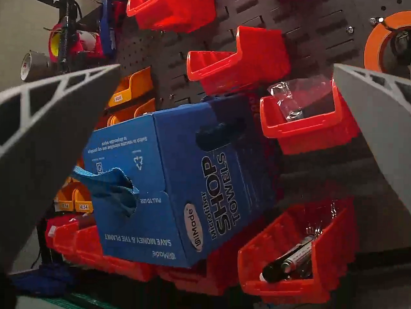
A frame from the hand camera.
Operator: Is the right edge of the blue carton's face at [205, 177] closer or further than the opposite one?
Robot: Further.
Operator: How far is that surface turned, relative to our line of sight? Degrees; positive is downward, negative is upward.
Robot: -5
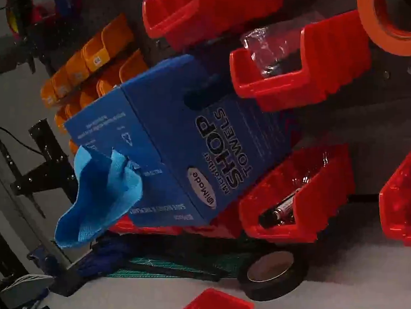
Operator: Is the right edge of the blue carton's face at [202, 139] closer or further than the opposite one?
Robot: Further.
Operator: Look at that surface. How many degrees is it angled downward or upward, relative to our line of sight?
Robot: 11° up.
